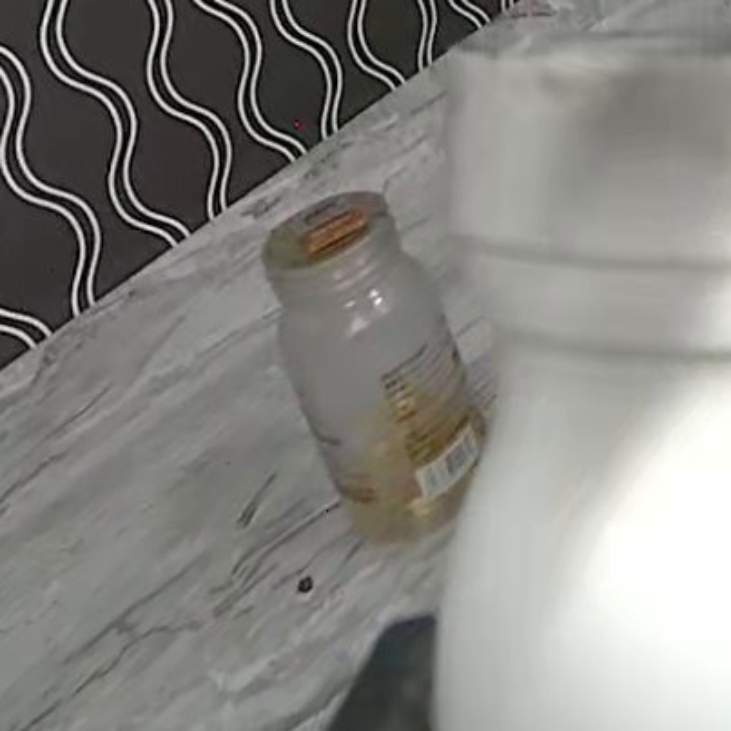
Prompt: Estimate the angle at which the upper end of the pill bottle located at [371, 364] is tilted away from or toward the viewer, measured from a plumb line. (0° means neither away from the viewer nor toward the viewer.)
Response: 7 degrees away

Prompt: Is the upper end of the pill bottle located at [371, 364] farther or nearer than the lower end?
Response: nearer

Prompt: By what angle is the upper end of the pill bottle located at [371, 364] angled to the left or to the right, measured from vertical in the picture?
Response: 18 degrees left

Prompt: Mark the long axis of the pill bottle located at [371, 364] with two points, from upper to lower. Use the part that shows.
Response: [317, 203] and [427, 532]

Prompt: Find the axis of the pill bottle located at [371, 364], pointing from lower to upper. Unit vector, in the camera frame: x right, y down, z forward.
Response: (-0.34, -0.86, -0.38)

